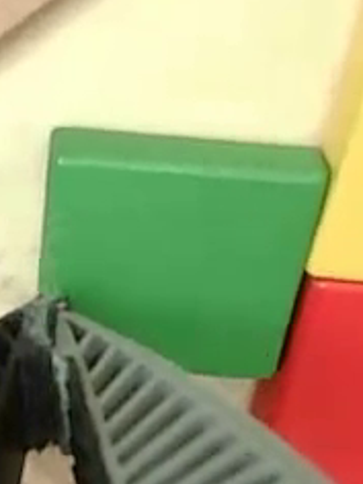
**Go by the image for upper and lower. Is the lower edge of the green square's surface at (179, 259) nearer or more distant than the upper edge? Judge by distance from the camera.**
More distant.

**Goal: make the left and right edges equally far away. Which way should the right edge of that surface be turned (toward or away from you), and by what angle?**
Turn it 6° toward me.

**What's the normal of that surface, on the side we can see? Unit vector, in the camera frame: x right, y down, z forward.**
(0.08, 0.58, -0.81)

